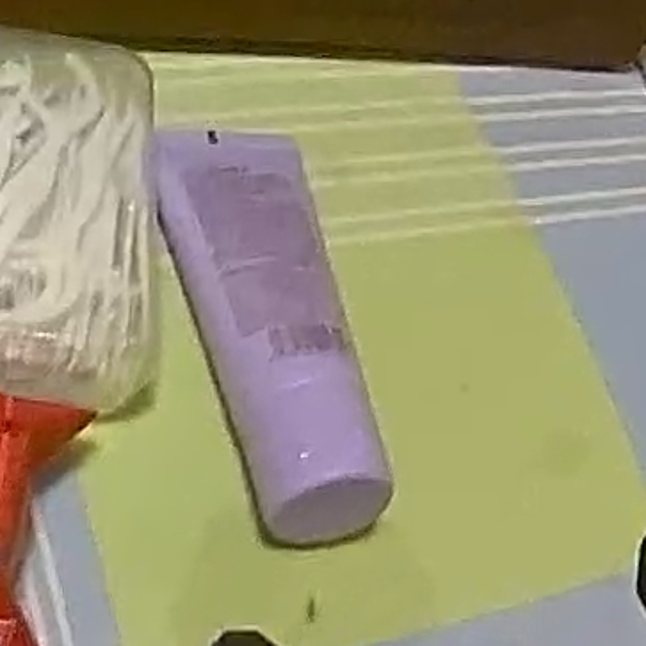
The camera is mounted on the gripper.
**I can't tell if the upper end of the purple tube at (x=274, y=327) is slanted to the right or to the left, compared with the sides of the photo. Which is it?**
Left.

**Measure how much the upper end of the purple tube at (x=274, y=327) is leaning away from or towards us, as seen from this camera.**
Away by 39°.

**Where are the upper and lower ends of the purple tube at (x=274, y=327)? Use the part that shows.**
(x=203, y=114) and (x=338, y=542)

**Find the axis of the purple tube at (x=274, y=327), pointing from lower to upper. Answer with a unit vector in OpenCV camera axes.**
x=-0.27, y=-0.75, z=0.60

